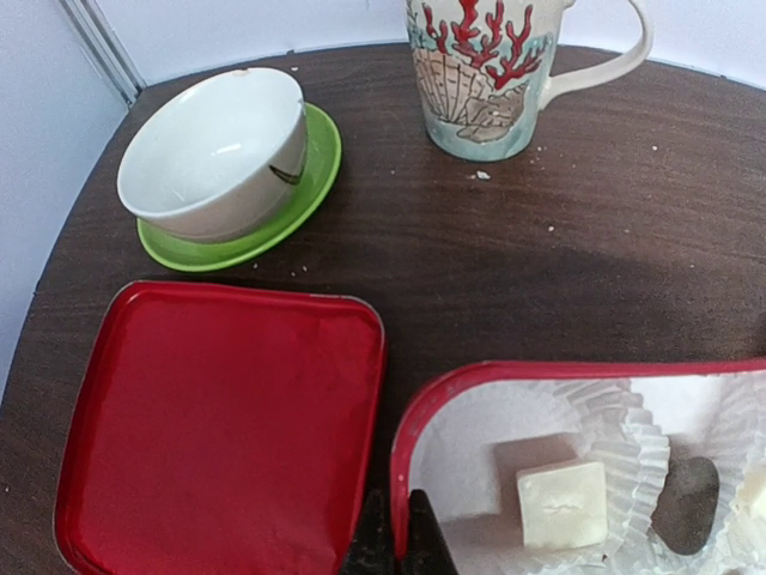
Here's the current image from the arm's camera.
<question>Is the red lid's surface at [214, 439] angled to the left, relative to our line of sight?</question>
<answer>yes</answer>
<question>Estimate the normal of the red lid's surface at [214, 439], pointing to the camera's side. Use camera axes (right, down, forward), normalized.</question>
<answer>(-0.14, -0.45, -0.88)</answer>
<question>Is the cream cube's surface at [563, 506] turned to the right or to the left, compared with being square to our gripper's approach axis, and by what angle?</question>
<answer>4° to the left</answer>
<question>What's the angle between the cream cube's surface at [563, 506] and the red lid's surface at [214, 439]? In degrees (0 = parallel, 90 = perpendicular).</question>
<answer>13°</answer>
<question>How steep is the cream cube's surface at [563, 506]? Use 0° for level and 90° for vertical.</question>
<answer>14°</answer>
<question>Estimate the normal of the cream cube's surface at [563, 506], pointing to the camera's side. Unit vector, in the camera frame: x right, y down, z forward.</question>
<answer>(-0.09, -0.24, -0.97)</answer>
